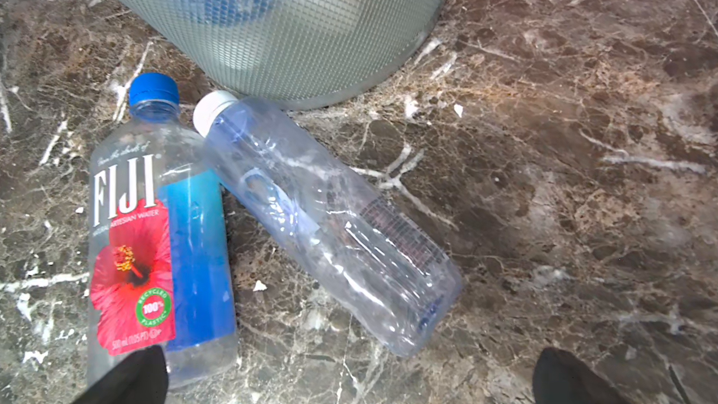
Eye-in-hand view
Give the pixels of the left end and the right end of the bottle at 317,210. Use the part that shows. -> 203,97 and 436,328
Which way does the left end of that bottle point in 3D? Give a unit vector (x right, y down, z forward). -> x=-0.73, y=-0.62, z=0.30
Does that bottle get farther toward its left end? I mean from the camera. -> Yes.
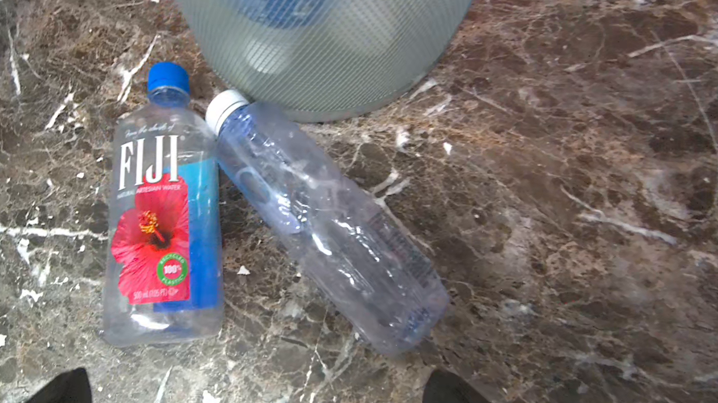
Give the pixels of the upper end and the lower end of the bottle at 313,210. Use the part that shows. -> 215,97 and 423,338
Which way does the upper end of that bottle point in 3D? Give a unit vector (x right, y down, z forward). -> x=-0.68, y=-0.71, z=0.14
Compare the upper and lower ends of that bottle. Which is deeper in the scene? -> Upper.
